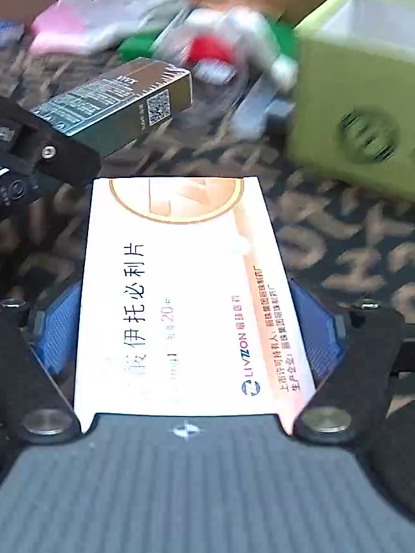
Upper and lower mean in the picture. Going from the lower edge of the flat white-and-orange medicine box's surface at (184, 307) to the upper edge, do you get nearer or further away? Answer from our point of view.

Further away

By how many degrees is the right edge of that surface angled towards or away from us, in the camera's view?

Away from us by 1°

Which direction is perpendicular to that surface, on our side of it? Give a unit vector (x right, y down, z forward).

x=0.05, y=-0.65, z=-0.76

